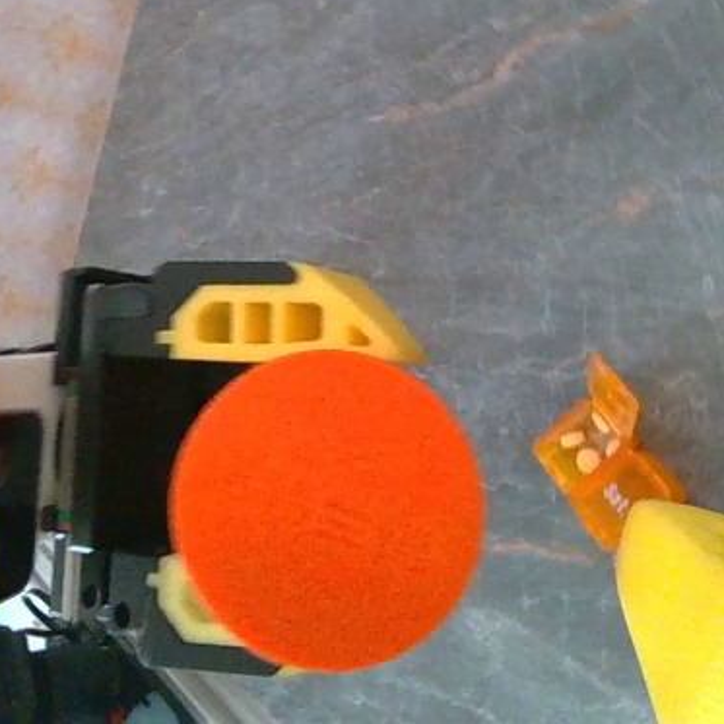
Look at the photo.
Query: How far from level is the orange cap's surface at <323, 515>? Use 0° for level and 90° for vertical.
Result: 45°.
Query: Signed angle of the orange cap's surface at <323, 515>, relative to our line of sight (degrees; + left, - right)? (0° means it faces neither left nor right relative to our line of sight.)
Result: -1
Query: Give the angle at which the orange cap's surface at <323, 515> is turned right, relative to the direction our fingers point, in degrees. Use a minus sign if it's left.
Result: -1
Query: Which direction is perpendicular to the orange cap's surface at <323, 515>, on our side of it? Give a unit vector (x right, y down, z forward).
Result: [0.07, -0.02, -1.00]
